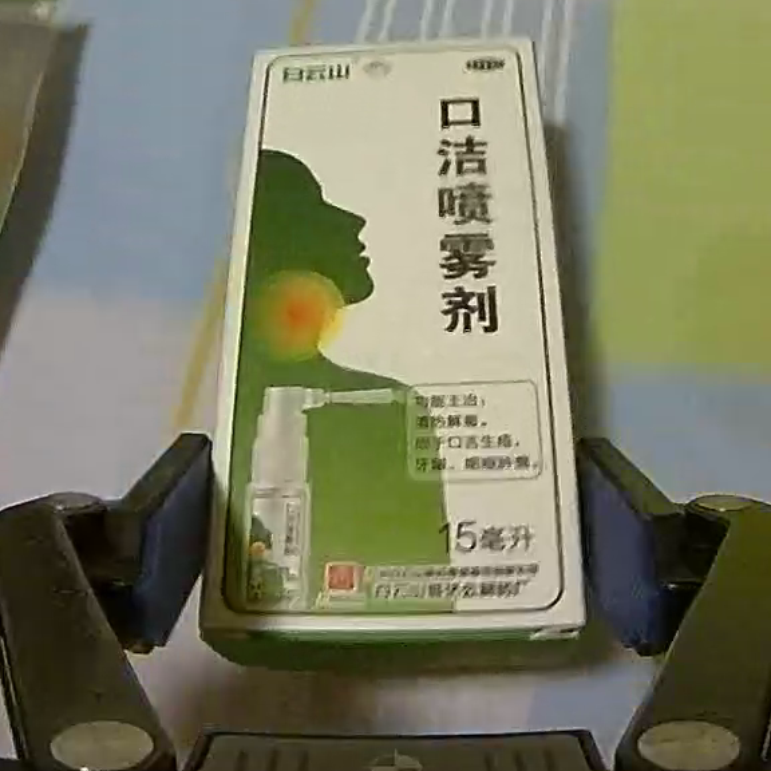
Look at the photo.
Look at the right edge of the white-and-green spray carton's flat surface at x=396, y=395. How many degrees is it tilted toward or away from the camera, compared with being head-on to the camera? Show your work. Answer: Normal (right, down, forward): (-0.09, -0.45, -0.89)
Result: Toward the camera by 5°.
